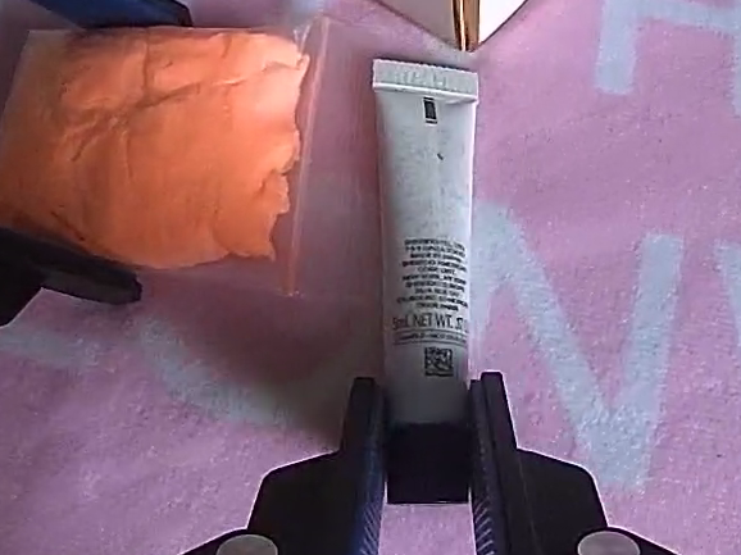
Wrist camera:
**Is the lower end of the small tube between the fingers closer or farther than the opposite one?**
closer

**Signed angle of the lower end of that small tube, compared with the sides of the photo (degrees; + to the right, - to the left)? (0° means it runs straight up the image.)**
0

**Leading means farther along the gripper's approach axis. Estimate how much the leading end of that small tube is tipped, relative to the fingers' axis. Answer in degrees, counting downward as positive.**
-51

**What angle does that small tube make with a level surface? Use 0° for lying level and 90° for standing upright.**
4°

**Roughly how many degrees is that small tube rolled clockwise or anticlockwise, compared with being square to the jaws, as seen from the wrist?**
0°

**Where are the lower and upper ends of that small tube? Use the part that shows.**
(430, 502) and (428, 60)

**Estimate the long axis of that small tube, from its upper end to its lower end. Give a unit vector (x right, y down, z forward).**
x=-0.02, y=0.94, z=-0.33

